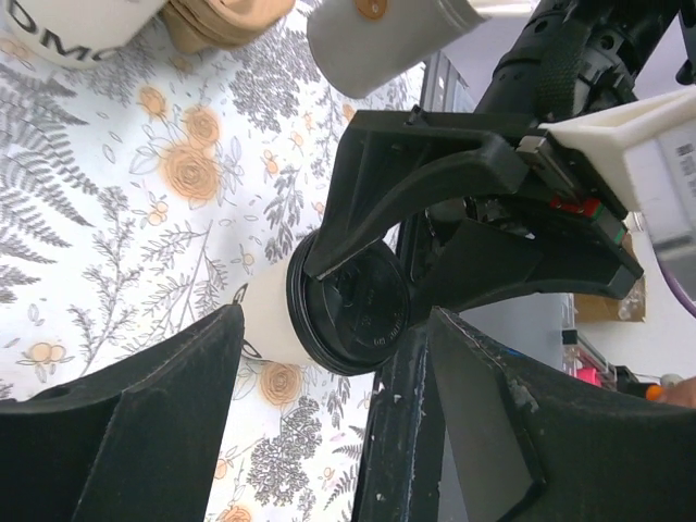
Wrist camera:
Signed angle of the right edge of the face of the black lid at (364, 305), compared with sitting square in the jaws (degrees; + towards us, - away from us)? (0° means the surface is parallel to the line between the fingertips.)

-36

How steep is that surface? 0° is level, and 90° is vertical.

10°

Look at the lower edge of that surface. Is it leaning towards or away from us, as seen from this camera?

towards

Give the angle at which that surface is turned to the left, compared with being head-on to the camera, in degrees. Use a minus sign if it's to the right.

-40

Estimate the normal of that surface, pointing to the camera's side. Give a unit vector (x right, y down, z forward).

[0.60, -0.27, -0.75]

